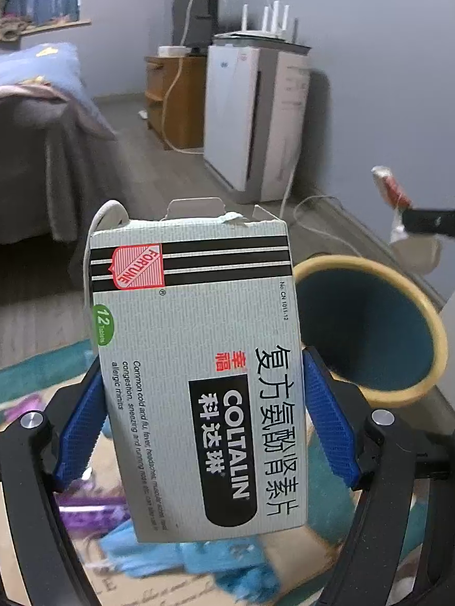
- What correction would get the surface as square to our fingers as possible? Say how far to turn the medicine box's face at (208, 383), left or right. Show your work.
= Normal (right, down, forward): [0.16, -0.13, -0.98]
Fingers: [-0.07, -0.35, 0.93]
Result: Turn it 5° left.
